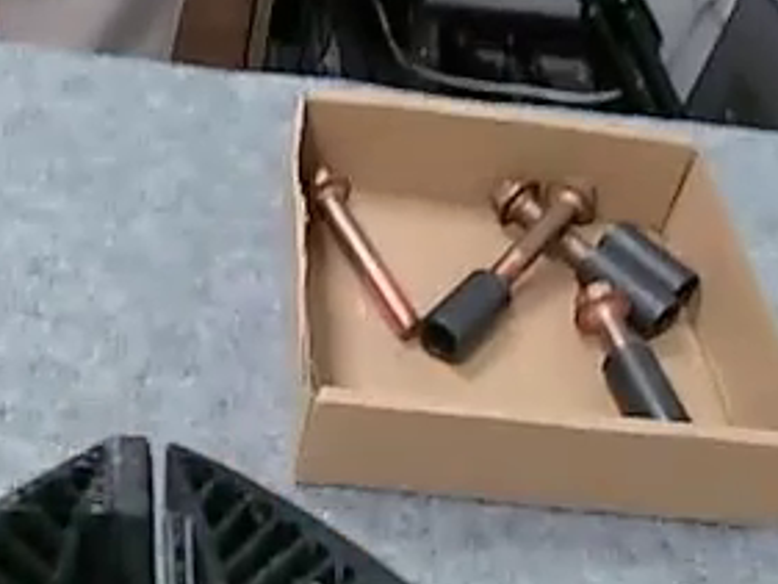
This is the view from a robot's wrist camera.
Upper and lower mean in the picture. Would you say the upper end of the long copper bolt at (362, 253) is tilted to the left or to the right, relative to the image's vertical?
To the left.
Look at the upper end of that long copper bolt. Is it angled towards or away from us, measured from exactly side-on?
Away from us.
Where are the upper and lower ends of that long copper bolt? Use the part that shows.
(312, 172) and (412, 335)
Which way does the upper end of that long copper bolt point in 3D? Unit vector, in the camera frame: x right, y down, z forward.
(-0.40, -0.66, 0.63)
